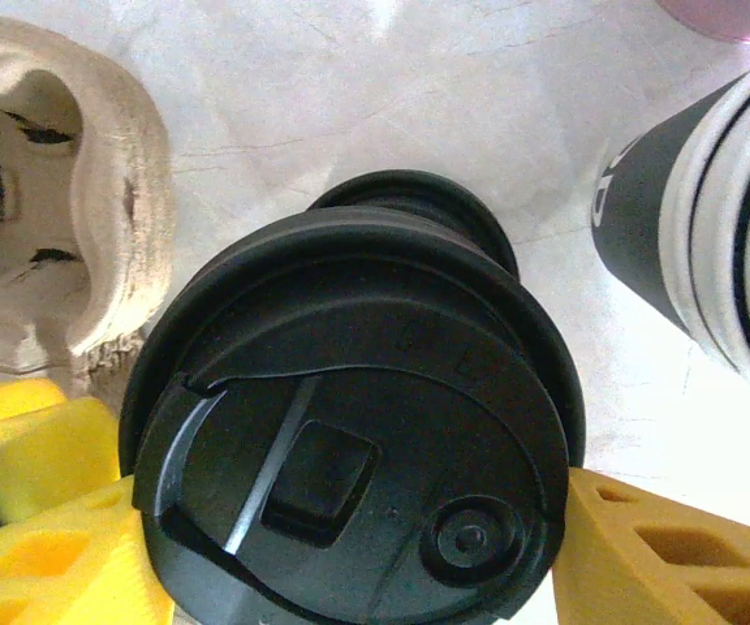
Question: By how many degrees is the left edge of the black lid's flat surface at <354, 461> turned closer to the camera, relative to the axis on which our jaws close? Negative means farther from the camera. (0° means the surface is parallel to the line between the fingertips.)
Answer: 2

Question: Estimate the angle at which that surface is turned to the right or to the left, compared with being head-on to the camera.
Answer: 2 degrees to the right.

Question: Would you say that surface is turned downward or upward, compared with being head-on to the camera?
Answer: Downward.

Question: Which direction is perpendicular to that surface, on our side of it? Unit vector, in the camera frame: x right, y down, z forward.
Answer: x=0.07, y=0.22, z=-0.97

